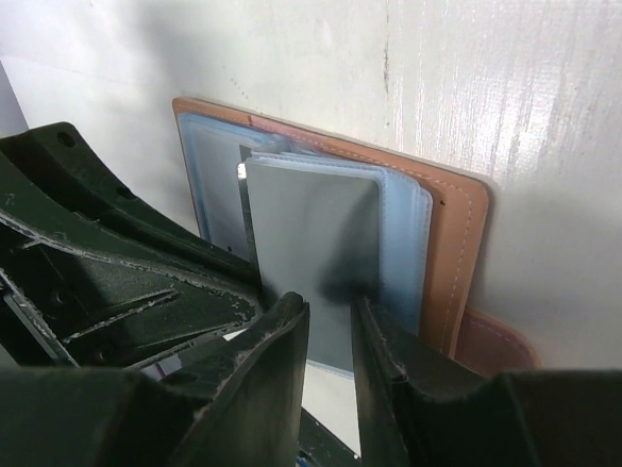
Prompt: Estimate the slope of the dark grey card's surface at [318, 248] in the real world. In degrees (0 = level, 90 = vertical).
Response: 14 degrees

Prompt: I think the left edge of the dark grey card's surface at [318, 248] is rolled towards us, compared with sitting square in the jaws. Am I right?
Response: No

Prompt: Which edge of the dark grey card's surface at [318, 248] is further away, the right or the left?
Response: The left edge

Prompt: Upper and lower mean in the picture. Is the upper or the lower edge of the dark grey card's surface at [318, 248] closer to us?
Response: The upper edge

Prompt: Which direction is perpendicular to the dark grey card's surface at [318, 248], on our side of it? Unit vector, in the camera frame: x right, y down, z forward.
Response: x=-0.55, y=0.41, z=-0.73

